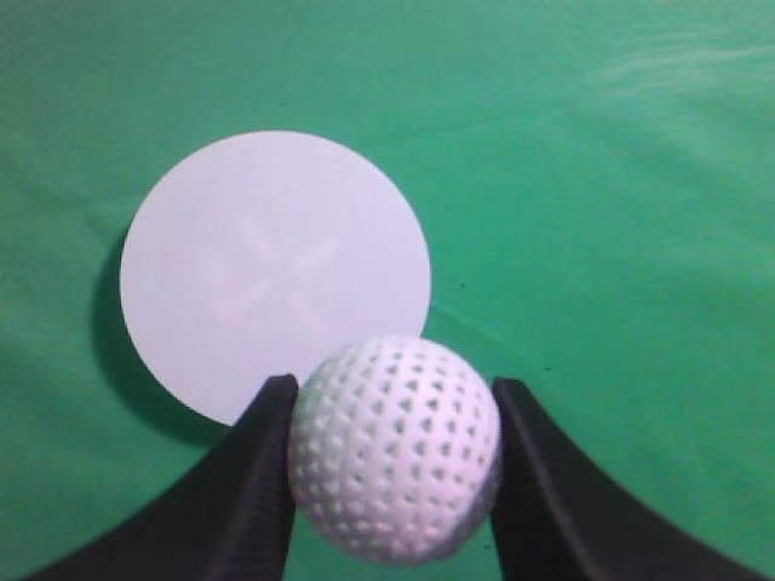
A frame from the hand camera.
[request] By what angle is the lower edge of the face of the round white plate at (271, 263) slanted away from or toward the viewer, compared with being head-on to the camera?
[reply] 7° toward.
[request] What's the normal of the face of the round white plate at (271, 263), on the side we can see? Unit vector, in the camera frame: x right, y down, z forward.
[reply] [0.07, -0.07, -1.00]
